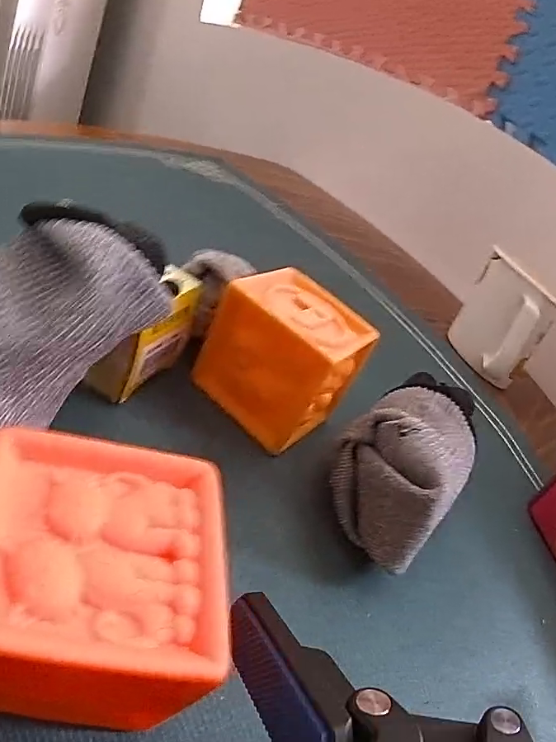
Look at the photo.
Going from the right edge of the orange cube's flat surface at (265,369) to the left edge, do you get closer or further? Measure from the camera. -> further
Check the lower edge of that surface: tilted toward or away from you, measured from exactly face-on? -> away
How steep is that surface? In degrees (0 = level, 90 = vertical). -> 89°
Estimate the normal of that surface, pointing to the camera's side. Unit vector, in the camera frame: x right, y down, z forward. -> x=-0.47, y=0.27, z=-0.84
